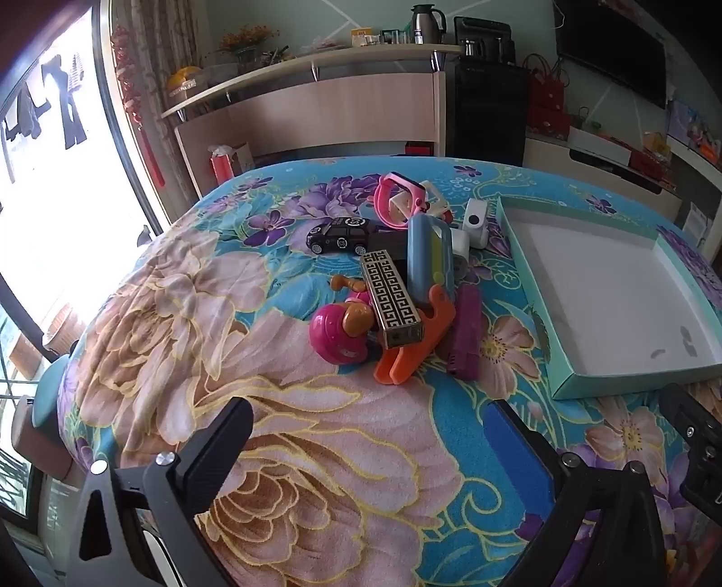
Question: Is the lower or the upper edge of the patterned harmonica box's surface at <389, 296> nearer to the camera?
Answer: the lower edge

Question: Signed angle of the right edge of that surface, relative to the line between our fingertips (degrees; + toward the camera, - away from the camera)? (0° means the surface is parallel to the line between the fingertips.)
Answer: 6

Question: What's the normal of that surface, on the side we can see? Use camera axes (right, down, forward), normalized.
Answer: [-0.11, -0.79, -0.60]

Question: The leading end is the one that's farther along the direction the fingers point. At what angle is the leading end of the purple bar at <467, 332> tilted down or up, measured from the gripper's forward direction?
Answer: 34 degrees up

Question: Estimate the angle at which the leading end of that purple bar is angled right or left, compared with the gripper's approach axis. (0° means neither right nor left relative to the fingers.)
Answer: 20 degrees right

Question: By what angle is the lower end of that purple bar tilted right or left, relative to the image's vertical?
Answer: 4 degrees left

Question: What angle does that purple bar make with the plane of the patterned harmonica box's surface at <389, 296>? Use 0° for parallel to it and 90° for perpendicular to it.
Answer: 5 degrees

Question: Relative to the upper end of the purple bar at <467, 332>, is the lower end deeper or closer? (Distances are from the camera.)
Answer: closer

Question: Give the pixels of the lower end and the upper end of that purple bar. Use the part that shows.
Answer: <463, 380> and <469, 283>

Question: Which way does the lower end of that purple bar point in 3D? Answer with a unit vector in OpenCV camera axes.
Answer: [-0.30, 0.67, -0.68]

